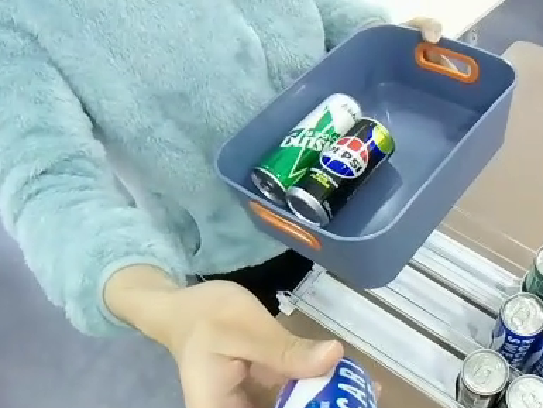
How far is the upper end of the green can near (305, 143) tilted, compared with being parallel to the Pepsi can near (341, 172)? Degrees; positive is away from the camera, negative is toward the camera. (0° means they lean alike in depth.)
3
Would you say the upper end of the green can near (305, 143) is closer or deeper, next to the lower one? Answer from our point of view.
Deeper.
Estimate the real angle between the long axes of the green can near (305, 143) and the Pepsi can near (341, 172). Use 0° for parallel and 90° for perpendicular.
3 degrees.
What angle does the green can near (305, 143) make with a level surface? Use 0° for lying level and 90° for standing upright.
0 degrees.
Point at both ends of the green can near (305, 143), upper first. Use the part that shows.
(352, 97) and (259, 190)
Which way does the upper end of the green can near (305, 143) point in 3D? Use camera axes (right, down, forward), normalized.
(0.63, -0.70, 0.33)
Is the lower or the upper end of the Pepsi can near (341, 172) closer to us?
The lower end.
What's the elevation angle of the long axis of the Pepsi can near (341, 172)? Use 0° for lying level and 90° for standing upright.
1 degree.
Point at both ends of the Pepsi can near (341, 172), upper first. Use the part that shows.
(385, 127) and (298, 217)
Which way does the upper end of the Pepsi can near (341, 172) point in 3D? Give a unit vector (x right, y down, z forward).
(0.66, -0.70, 0.28)
